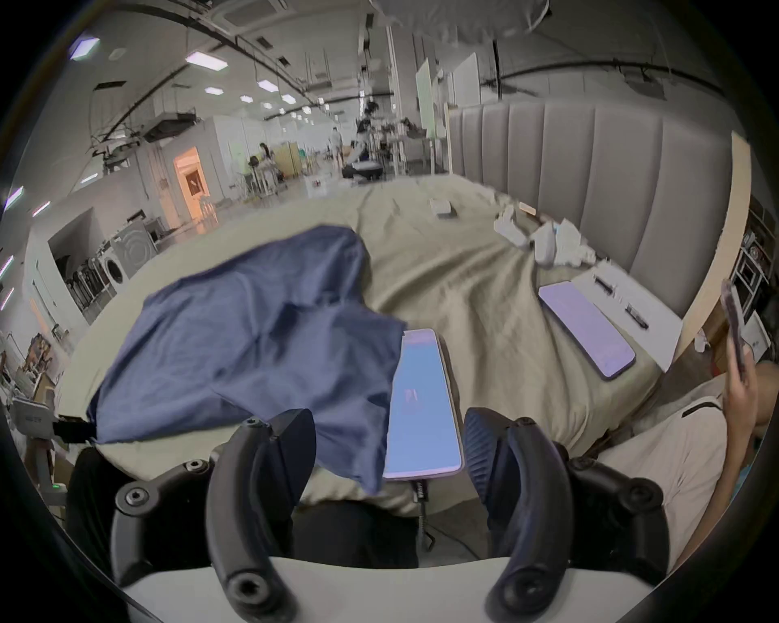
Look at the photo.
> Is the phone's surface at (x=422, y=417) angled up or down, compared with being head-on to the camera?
Up
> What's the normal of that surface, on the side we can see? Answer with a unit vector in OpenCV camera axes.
[-0.13, -0.74, -0.66]
